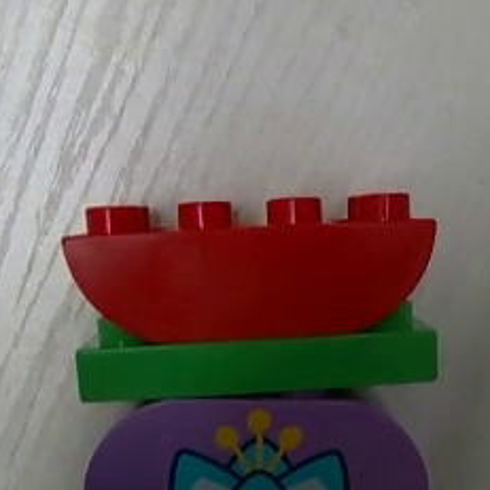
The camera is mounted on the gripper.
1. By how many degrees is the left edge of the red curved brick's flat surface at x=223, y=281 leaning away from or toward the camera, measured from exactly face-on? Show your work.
Normal (right, down, forward): [-0.02, 0.09, -1.00]
Result: away from the camera by 2 deg
